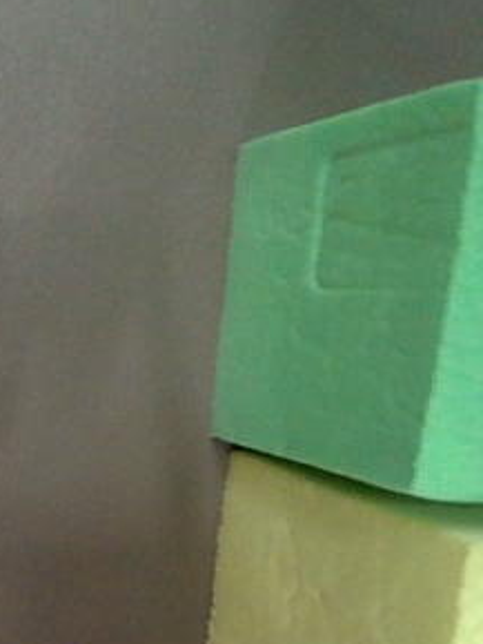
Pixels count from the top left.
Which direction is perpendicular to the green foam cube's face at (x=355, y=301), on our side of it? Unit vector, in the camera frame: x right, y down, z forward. [-0.87, -0.06, -0.50]
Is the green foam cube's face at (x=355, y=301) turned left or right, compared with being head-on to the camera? left
